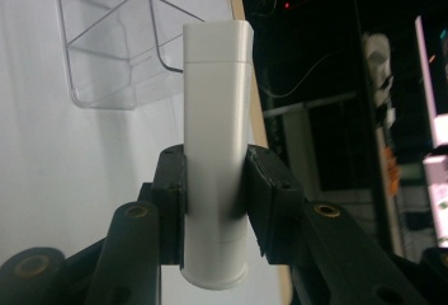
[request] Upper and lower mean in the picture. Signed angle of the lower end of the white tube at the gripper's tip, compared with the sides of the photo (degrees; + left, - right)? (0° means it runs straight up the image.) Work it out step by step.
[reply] Ends: lower (212, 289); upper (221, 22)
Result: 2
